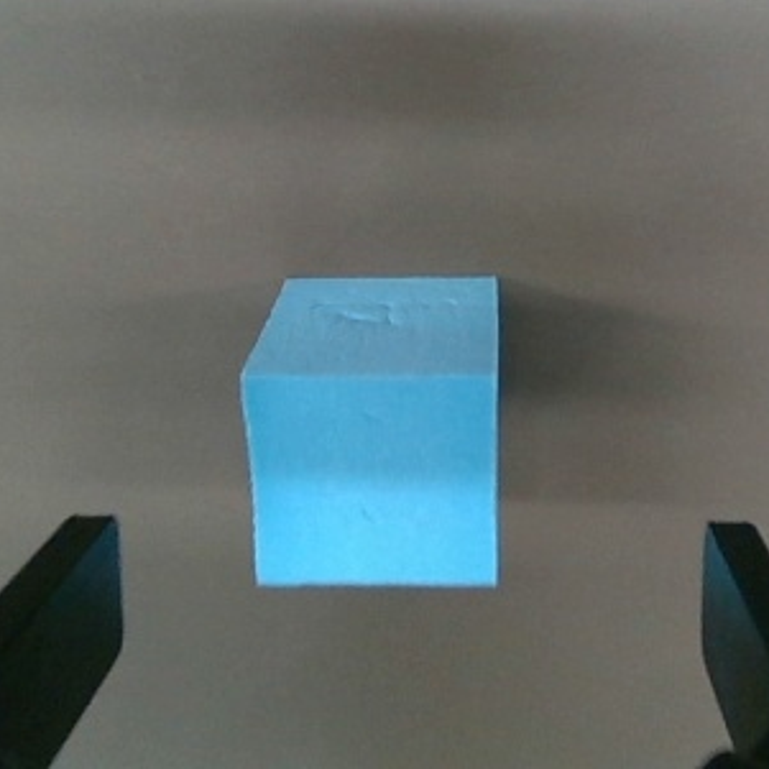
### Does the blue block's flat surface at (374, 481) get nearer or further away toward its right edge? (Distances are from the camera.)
Nearer.

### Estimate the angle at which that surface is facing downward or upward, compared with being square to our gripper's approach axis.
Down by 7°.

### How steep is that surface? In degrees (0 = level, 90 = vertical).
5°.

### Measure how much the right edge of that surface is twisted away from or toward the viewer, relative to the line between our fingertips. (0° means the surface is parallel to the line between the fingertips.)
Toward by 2°.

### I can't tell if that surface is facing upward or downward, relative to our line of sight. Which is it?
Down.

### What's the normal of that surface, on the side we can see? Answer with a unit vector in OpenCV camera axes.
[-0.13, 0.42, -0.90]

